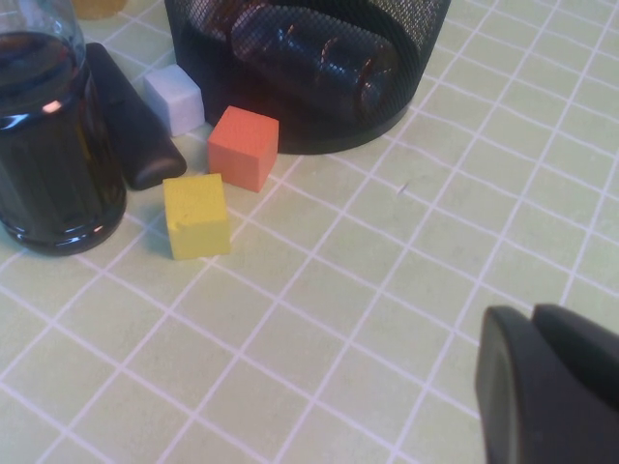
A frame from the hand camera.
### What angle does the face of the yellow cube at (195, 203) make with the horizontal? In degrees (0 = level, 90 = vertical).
3 degrees

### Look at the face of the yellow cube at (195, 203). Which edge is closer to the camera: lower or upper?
lower

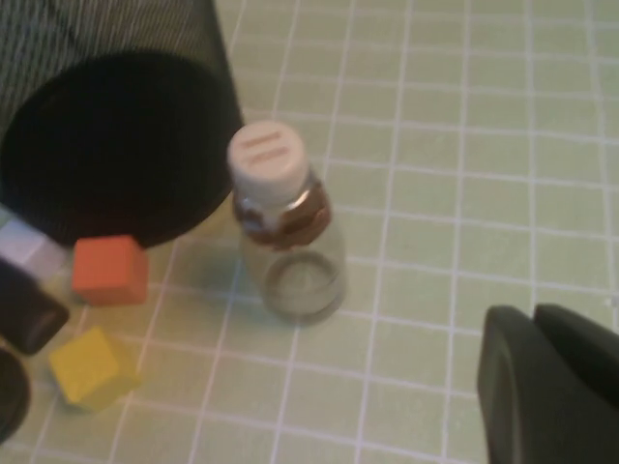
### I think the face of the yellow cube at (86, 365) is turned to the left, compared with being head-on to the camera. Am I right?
yes

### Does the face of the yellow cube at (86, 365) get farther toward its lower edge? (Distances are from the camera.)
no

